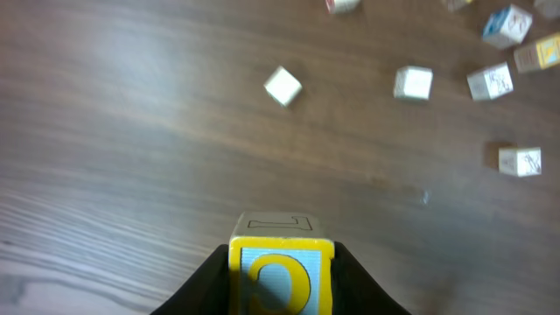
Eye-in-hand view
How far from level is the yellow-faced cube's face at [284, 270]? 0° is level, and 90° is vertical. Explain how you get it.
Normal (right, down, forward): (-0.02, 0.10, -0.99)
Up: (0.04, 0.12, -0.99)
Result: 3 degrees
